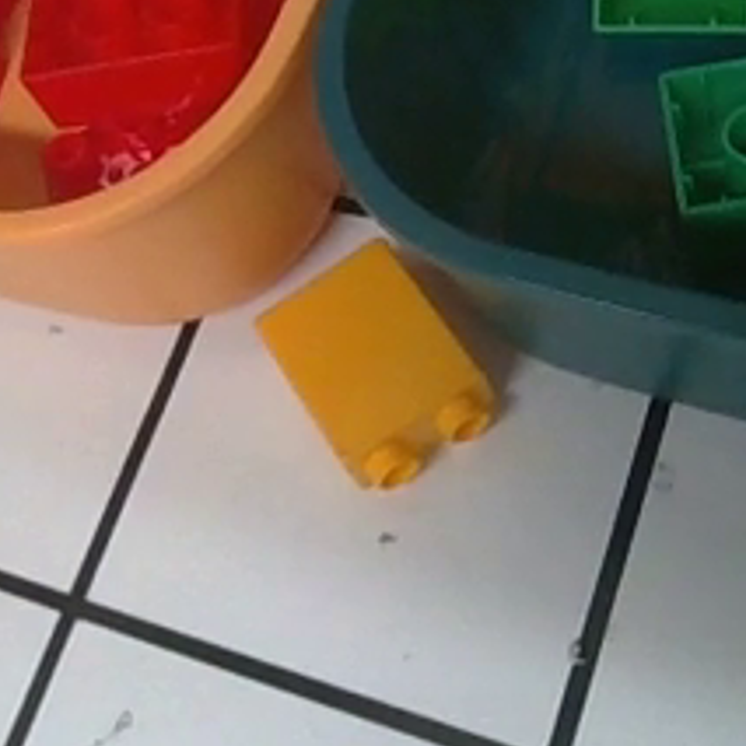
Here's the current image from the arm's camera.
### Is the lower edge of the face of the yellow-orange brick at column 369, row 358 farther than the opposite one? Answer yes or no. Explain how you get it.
Normal (right, down, forward): [-0.27, -0.40, -0.88]
Result: No.

